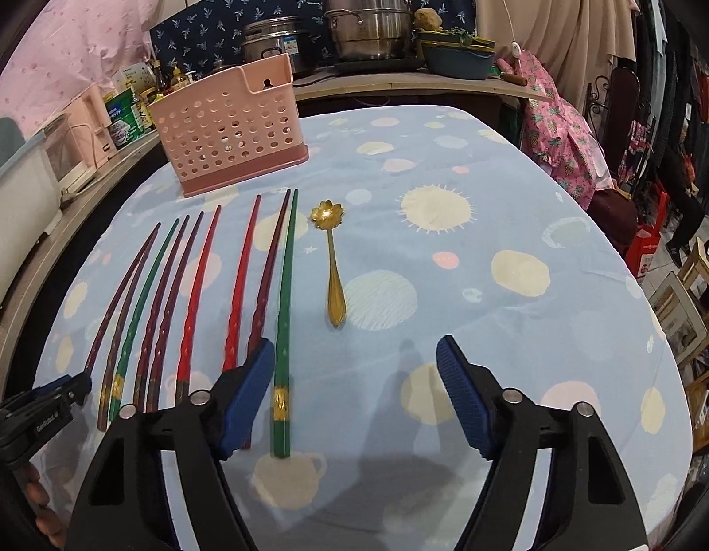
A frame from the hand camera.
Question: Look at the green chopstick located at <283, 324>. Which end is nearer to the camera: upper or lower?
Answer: the lower end

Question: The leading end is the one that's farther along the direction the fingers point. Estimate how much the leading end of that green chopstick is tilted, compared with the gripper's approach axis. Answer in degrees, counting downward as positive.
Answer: -33

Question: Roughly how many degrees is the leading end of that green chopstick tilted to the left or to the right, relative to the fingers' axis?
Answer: to the left by 7°

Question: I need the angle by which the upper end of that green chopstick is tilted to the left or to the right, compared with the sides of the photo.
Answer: to the right by 3°

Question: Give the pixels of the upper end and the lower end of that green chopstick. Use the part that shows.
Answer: <296, 189> and <282, 458>

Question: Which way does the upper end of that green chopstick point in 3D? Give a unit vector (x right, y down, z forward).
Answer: [-0.10, -0.74, 0.66]

